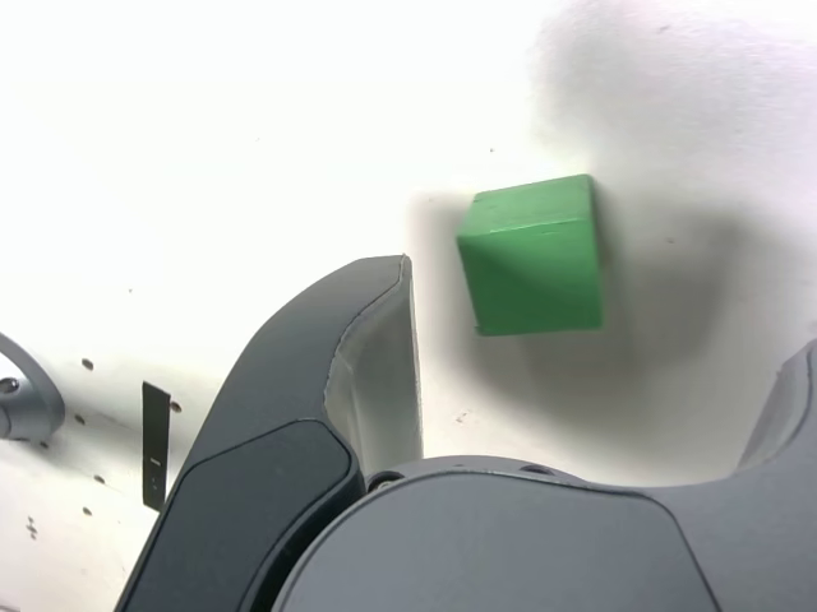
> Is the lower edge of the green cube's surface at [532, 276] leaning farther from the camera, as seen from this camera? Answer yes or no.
yes
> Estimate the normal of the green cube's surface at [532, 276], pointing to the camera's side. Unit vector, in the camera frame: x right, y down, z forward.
(-0.28, 0.49, -0.82)
